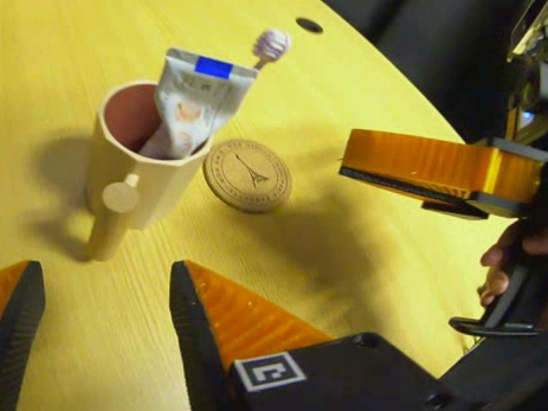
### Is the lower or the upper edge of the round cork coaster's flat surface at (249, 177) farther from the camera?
upper

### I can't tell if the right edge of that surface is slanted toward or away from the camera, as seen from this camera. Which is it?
away

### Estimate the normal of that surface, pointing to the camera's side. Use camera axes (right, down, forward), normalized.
[0.48, -0.45, -0.75]

